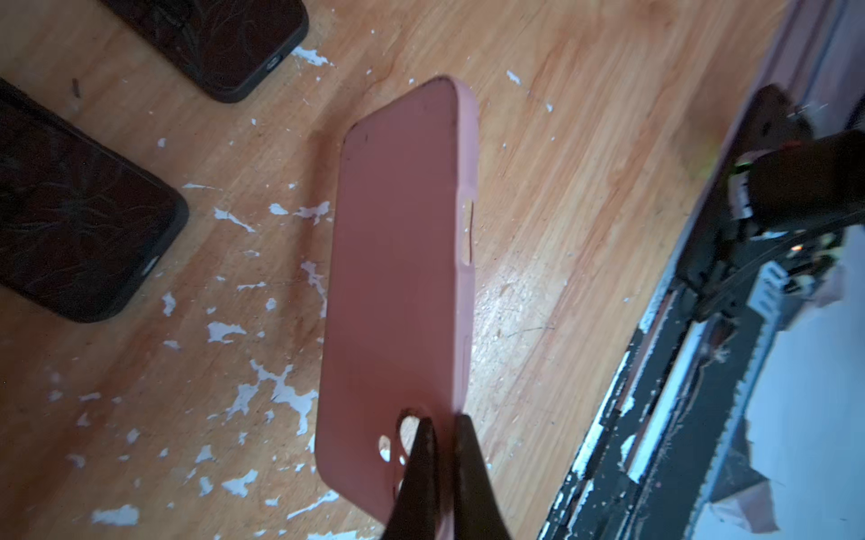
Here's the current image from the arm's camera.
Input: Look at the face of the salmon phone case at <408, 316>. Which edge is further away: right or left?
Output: the left edge
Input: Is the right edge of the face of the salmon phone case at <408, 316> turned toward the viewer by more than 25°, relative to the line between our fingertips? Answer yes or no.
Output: yes
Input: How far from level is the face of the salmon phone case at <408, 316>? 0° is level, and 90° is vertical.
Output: 55°
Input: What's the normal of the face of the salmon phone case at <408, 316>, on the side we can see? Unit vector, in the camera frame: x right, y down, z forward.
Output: x=-0.67, y=-0.05, z=-0.74
